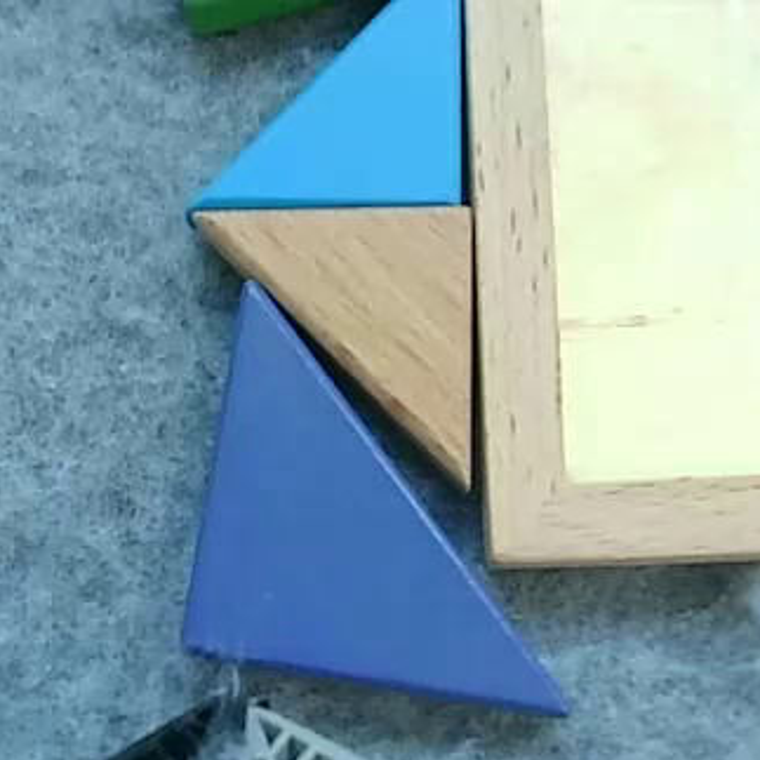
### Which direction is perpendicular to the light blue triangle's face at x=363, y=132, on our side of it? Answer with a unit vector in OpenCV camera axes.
[-0.01, -0.26, -0.97]

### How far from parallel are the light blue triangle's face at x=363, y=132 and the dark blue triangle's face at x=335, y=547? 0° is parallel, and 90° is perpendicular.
1°.

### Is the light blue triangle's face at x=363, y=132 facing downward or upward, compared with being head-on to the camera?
Up.

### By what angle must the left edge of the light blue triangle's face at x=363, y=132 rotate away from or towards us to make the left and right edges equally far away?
Turn it 2° towards us.

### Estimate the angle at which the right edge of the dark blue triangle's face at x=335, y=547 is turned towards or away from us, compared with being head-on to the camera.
2° towards.

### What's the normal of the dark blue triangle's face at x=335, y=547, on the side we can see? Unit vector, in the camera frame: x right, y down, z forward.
[0.00, -0.25, -0.97]

